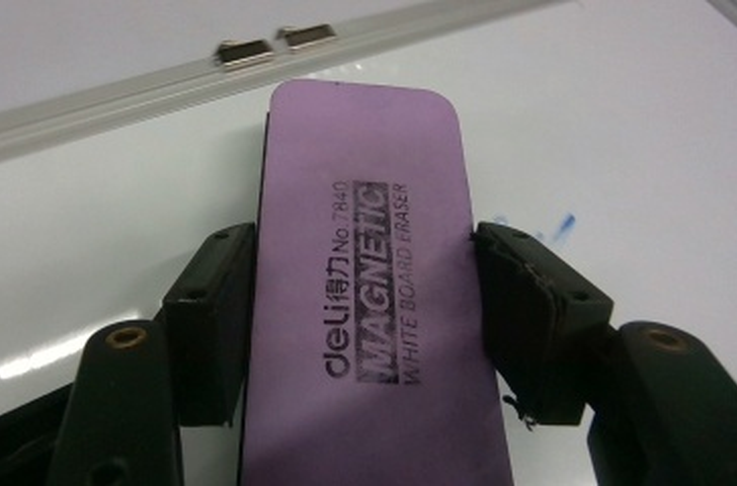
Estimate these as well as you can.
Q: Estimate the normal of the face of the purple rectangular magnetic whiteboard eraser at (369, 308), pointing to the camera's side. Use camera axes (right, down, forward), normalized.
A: (0.20, -0.42, -0.88)
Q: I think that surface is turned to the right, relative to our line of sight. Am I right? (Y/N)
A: Y
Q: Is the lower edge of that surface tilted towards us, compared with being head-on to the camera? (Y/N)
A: Y
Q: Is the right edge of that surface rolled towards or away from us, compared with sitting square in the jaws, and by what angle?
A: 7° away from us
